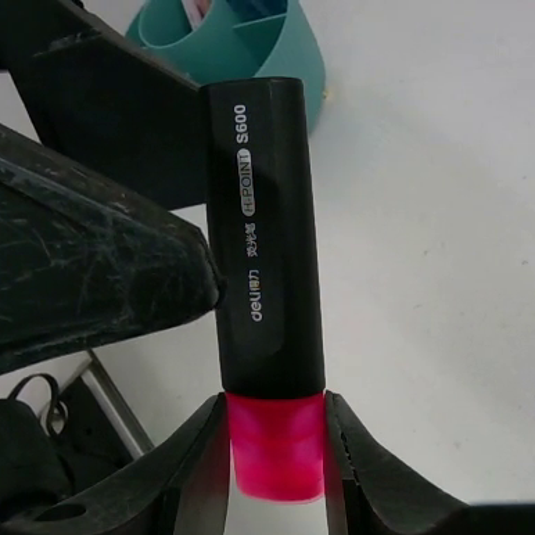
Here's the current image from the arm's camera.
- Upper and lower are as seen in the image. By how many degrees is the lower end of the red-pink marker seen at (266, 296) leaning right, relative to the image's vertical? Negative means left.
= 4
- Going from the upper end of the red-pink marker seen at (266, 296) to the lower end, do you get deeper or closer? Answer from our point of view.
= deeper
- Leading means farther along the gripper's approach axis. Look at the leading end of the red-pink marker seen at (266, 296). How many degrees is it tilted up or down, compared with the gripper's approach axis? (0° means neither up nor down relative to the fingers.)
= up by 57 degrees
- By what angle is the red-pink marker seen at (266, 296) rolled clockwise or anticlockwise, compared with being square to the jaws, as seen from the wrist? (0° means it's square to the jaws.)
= anticlockwise by 3 degrees
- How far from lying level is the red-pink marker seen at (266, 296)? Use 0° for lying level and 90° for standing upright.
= 32 degrees
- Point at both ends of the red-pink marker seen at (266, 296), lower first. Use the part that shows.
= (281, 503) and (251, 79)
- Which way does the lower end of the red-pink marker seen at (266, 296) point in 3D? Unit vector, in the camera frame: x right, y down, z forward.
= x=0.06, y=0.98, z=0.17
